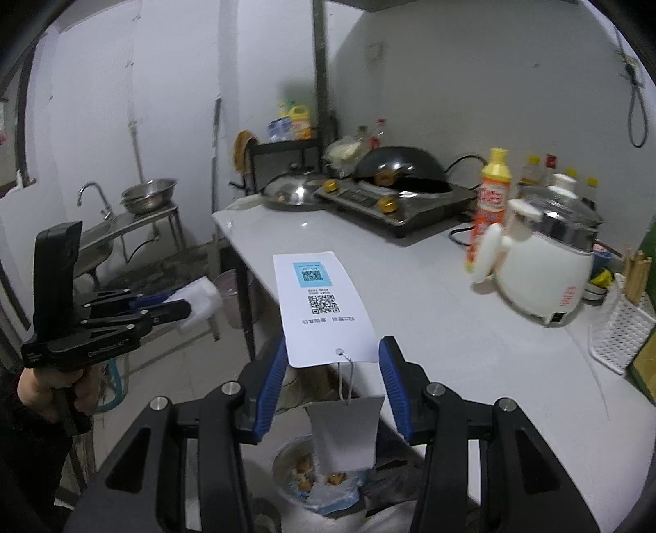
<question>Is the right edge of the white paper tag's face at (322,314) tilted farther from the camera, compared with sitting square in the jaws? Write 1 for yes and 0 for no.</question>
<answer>1</answer>
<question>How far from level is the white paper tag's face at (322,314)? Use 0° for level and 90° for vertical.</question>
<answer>11 deg</answer>
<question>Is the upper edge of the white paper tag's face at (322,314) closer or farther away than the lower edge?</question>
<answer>farther away</answer>
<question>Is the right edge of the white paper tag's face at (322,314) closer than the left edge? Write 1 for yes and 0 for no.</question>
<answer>0</answer>
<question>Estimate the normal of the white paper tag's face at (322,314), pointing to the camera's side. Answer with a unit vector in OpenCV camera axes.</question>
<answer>[0.14, -0.82, -0.56]</answer>
